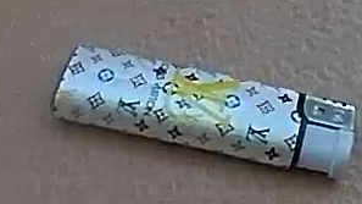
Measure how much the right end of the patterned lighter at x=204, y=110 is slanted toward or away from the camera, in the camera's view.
6° toward the camera

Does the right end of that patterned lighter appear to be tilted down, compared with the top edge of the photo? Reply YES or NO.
YES

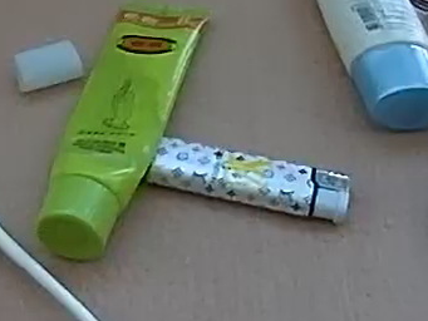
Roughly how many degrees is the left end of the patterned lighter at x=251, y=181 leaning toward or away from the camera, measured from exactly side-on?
2° away from the camera

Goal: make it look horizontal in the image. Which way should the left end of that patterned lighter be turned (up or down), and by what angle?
Turn it 12° down

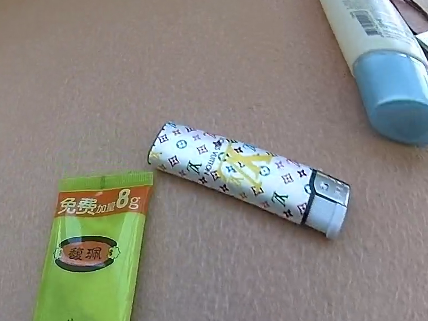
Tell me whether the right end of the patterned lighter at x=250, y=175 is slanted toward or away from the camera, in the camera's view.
Toward the camera

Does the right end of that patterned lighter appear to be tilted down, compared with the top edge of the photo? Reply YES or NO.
YES

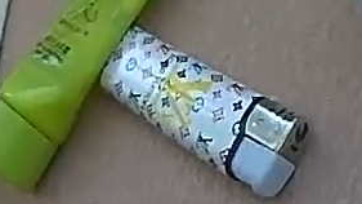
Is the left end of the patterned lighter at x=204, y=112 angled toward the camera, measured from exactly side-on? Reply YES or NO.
NO

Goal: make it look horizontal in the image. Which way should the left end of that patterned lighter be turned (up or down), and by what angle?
Turn it 34° down

